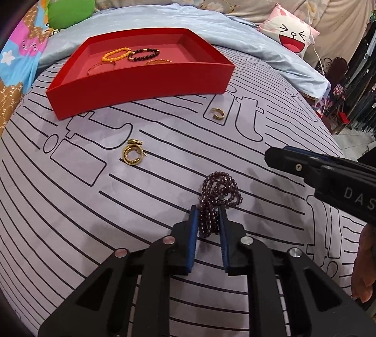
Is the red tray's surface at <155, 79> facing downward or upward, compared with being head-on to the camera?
downward
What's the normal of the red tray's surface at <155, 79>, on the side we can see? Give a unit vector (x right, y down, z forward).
[0.31, 0.87, -0.39]
